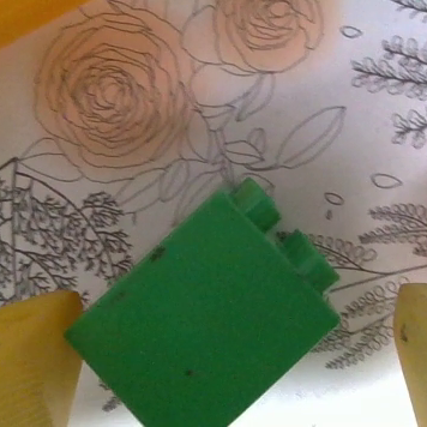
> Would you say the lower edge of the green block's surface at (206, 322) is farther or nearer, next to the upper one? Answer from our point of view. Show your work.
Normal (right, down, forward): x=0.03, y=0.13, z=-0.99
Result: farther
